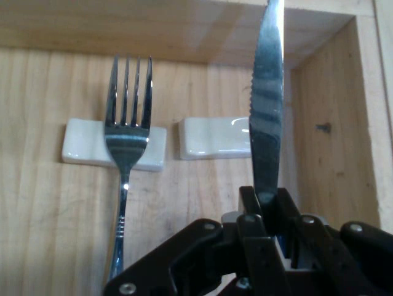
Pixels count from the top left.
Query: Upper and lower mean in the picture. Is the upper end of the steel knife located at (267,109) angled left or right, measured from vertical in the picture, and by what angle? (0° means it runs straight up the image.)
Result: Right by 2°
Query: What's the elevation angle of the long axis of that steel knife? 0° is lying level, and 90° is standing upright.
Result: 24°
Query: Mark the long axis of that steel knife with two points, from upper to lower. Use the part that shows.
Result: (270,0) and (264,212)
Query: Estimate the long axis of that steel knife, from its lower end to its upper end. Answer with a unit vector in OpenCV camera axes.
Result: x=0.00, y=-0.99, z=-0.15
